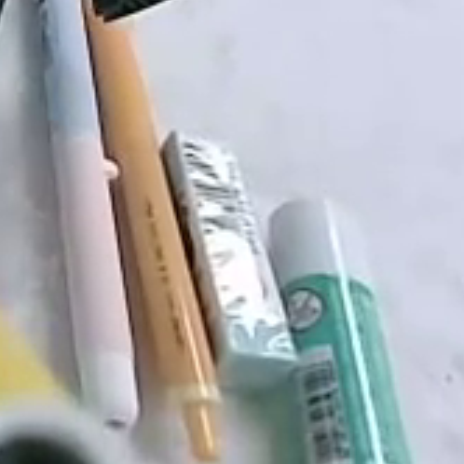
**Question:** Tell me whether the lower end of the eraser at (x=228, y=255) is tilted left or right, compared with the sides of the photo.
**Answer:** right

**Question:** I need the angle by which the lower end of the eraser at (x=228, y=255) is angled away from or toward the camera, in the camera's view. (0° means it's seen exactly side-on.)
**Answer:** toward by 36 degrees

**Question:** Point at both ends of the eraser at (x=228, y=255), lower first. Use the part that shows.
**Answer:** (x=265, y=388) and (x=193, y=131)

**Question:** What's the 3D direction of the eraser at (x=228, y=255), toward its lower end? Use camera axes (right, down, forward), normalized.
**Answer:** (0.17, 0.79, -0.59)

